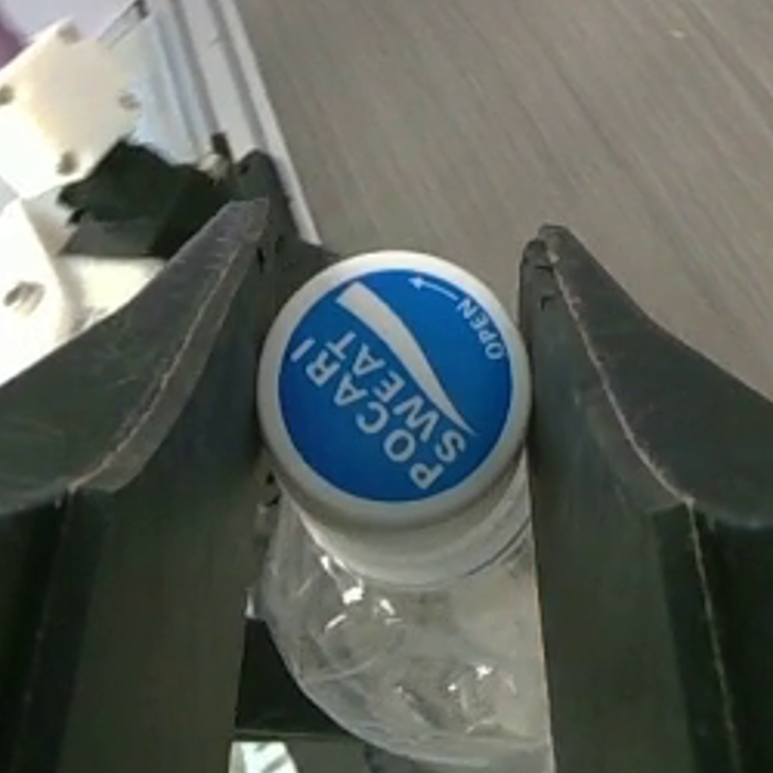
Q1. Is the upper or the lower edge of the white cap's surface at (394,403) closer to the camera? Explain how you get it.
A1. Normal (right, down, forward): x=-0.09, y=-0.20, z=-0.98
Result: lower

